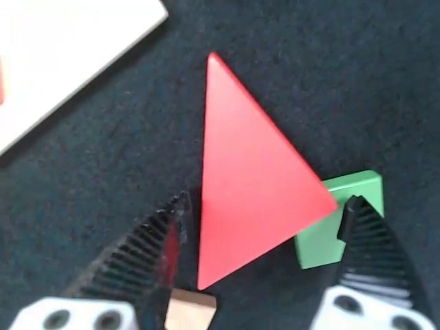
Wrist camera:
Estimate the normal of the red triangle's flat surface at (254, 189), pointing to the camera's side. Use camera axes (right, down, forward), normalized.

[0.02, 0.38, -0.92]

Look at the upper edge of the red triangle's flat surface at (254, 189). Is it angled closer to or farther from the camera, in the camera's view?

closer

